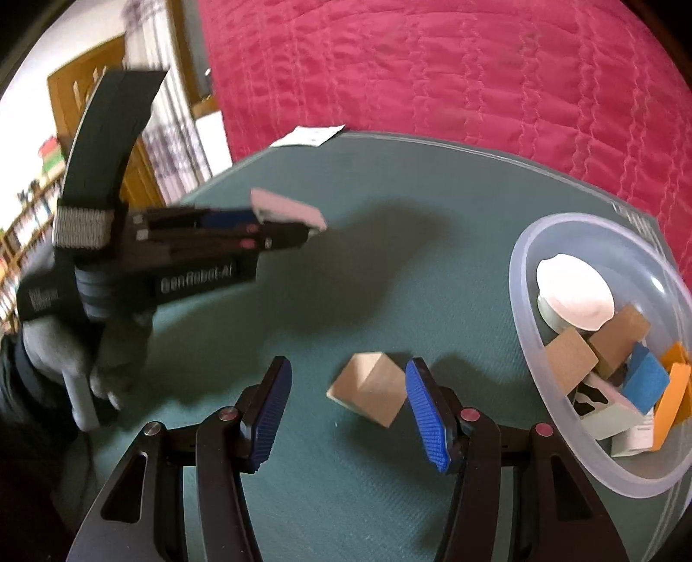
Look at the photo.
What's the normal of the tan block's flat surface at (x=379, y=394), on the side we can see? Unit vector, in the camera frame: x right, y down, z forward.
(0.38, -0.22, -0.90)
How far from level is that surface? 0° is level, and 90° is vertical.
43 degrees
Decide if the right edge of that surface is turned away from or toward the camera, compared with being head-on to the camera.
Away from the camera
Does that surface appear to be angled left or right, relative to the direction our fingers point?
Right
